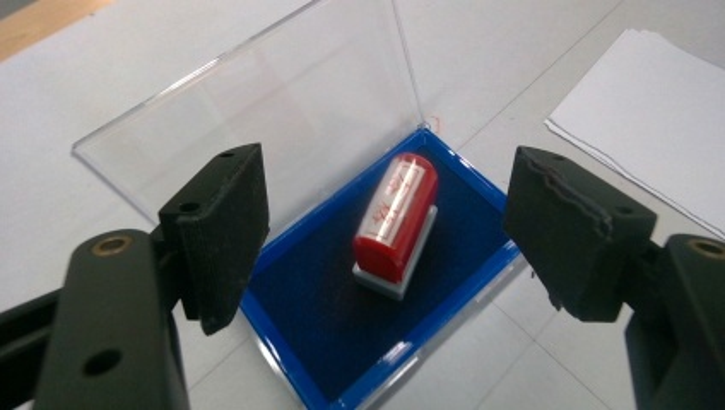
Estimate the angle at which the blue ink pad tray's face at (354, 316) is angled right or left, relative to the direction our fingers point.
left by 6°

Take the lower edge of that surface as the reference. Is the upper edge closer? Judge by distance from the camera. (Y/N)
N

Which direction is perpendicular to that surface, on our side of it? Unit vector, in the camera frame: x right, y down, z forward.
(-0.08, -0.44, -0.90)

